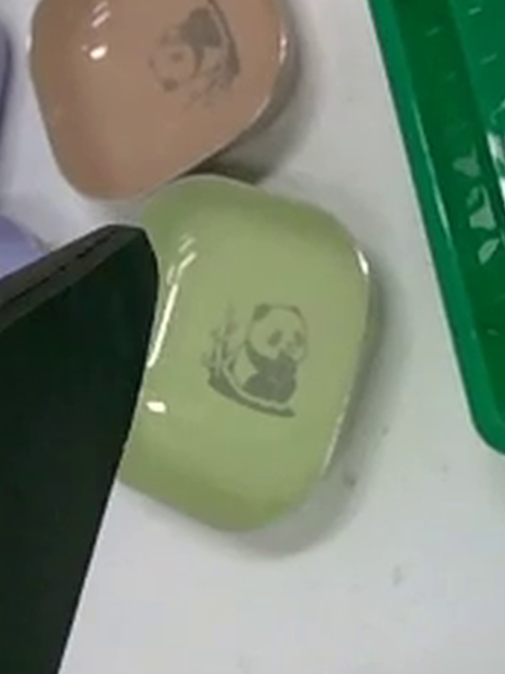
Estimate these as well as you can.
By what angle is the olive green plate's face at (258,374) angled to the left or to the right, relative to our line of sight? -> Left by 34 degrees
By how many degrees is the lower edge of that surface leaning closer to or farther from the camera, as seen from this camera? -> Closer by 3 degrees
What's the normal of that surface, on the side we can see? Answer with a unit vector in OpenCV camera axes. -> (-0.56, -0.07, -0.82)
